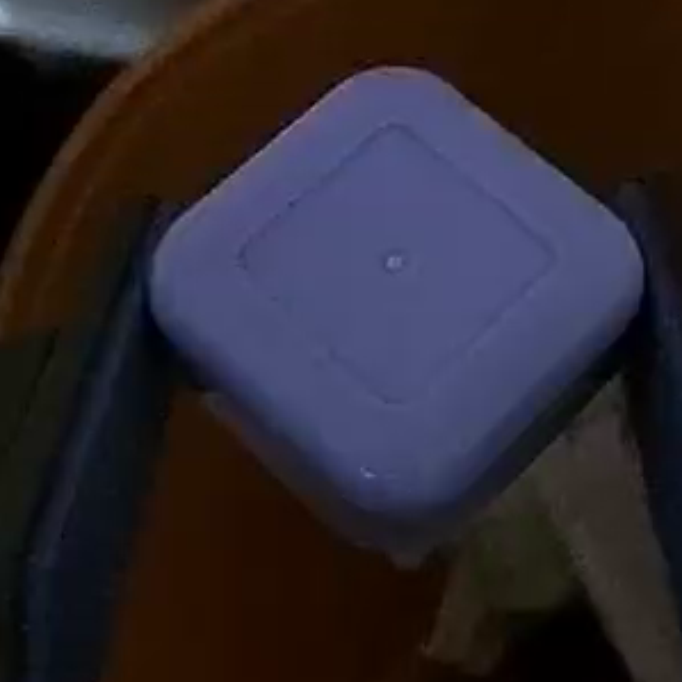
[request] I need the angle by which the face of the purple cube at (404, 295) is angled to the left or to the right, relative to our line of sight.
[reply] Left by 2 degrees.
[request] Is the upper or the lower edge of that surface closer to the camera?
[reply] Lower.
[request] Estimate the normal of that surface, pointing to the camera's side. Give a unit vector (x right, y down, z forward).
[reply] x=-0.07, y=-0.28, z=-0.96
